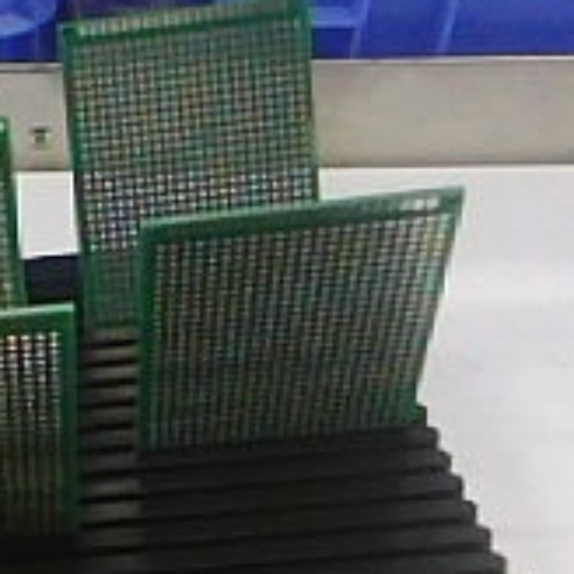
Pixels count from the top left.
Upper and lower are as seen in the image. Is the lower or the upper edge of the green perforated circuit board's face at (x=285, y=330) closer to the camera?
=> Upper.
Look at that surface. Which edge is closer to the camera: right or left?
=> Left.
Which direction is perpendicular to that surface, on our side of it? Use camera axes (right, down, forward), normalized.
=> (0.27, 0.73, -0.63)
